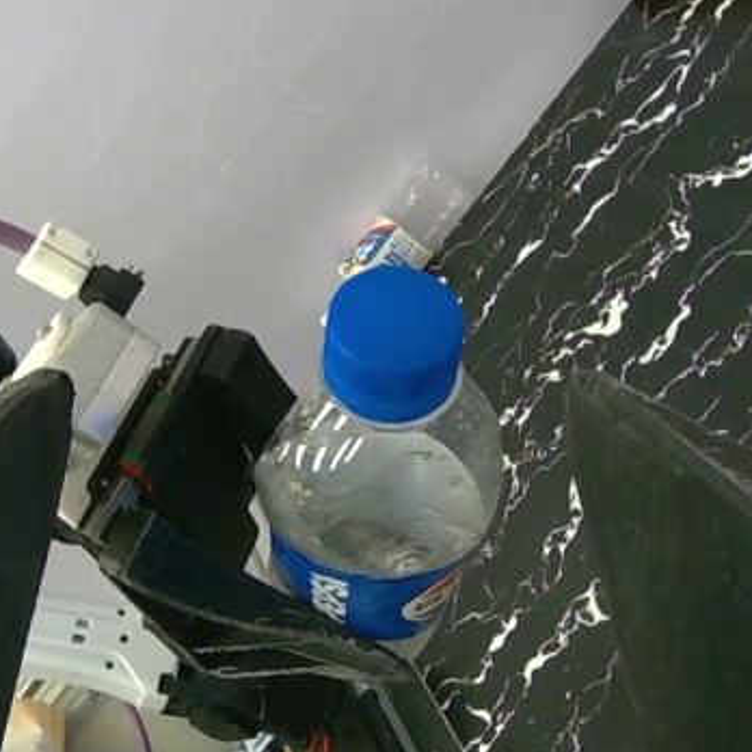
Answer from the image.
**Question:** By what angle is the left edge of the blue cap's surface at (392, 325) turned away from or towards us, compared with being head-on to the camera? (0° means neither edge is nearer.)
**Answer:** 3 degrees away from us.

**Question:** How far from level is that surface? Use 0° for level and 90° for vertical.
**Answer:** 40 degrees.

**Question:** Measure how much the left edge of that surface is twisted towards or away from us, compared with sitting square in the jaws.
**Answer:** 5 degrees away from us.

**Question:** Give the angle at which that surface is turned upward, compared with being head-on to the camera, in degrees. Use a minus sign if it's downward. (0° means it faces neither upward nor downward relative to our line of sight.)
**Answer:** 31

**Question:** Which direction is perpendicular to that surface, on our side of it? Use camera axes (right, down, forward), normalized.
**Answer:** x=-0.06, y=-0.46, z=-0.88

